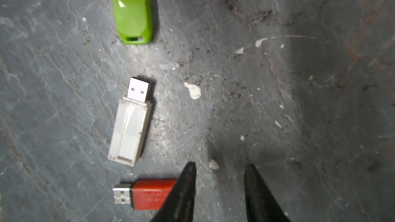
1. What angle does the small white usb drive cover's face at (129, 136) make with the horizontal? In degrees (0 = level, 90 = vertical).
2°
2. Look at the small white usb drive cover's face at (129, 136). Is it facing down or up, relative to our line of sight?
Down
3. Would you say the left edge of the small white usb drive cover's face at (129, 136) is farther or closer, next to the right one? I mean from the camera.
Farther
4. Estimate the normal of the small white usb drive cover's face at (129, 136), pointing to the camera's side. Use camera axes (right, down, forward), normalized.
x=-0.11, y=0.34, z=-0.93
